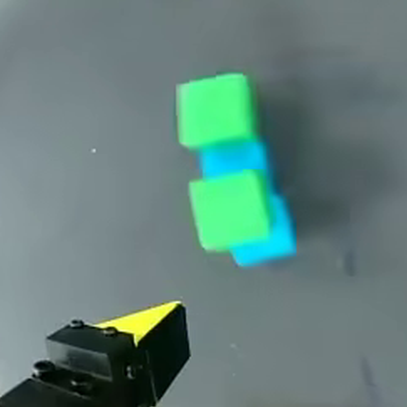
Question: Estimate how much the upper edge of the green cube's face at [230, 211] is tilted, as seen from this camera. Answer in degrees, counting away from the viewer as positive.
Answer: -4

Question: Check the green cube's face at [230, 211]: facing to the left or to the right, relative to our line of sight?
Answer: To the left

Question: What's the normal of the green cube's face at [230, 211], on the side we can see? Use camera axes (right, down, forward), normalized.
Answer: [-0.31, 0.05, -0.95]

